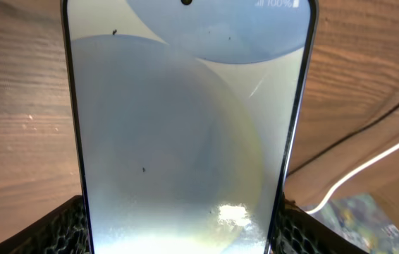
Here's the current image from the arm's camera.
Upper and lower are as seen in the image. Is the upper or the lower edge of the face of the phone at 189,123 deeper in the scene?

Lower.

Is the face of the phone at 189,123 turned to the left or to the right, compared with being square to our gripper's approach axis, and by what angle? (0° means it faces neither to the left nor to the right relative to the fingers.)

0°.

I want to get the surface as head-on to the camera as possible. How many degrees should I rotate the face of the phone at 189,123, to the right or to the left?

Turn it left by 1°.

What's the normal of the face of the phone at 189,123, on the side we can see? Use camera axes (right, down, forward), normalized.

[0.05, 0.32, -0.95]

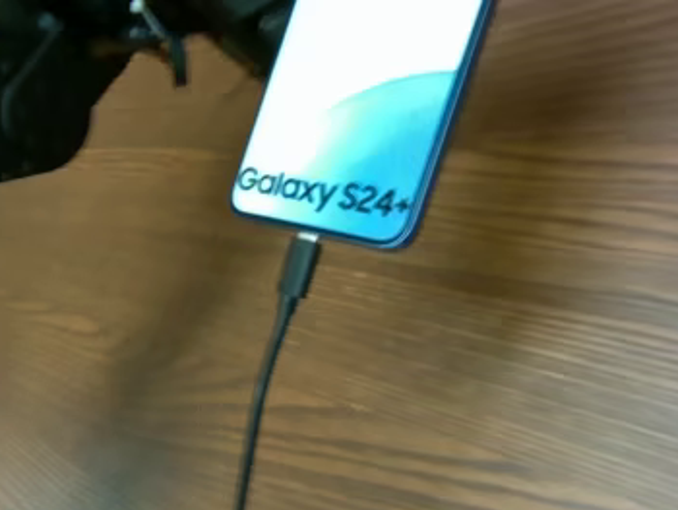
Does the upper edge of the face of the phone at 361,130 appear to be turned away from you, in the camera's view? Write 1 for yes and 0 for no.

1

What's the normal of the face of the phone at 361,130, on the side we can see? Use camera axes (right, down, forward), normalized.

[-0.46, -0.25, -0.85]

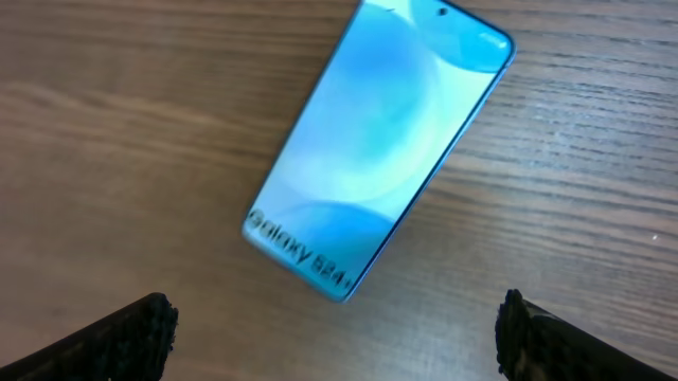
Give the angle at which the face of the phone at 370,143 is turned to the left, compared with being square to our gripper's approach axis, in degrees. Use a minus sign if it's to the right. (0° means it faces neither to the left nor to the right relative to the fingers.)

16

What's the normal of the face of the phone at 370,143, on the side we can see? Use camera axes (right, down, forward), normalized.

[-0.26, 0.16, -0.95]

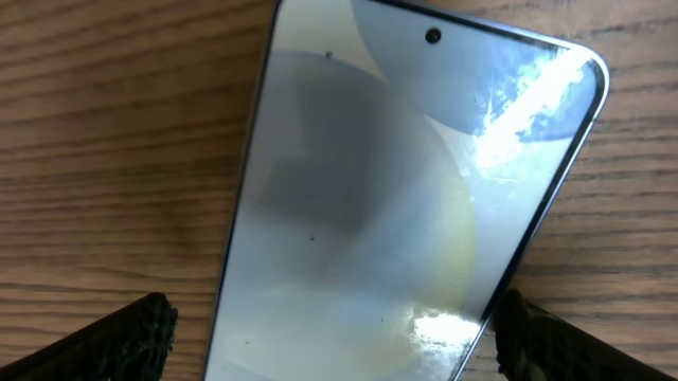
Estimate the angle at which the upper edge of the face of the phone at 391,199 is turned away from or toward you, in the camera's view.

Toward by 18°.

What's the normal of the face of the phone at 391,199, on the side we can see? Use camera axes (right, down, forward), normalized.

[-0.20, 0.28, -0.94]

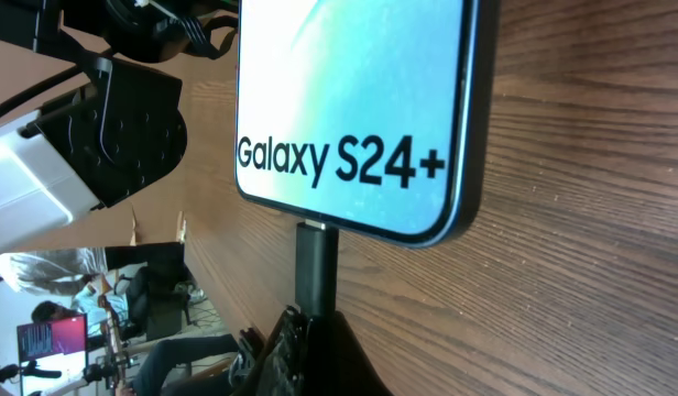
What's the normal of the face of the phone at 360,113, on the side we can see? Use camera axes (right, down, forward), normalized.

[-0.71, 0.02, -0.71]

